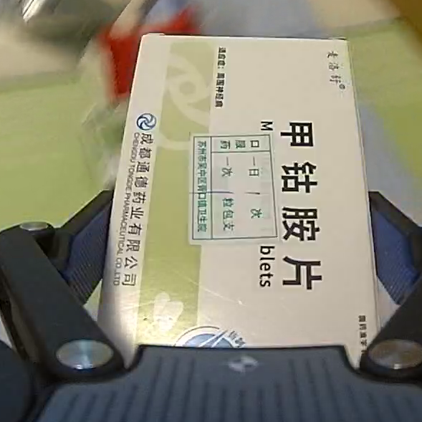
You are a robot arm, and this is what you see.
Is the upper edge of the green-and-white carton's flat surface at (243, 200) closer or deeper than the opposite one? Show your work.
Normal (right, down, forward): x=-0.04, y=-0.38, z=-0.92
Result: Deeper.

